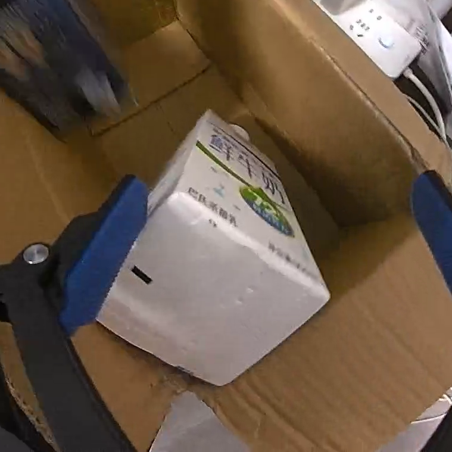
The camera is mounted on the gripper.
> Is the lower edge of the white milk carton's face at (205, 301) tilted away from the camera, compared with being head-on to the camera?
yep
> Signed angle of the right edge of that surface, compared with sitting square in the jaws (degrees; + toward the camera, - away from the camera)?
-5
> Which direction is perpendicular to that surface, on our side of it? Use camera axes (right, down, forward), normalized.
x=-0.04, y=0.43, z=-0.90
